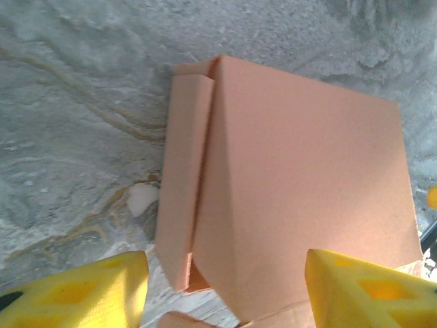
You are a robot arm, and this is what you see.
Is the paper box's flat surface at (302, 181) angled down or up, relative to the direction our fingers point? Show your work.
Normal (right, down, forward): (0.49, -0.13, -0.86)
Fingers: (0.02, -0.43, 0.90)
Result: up
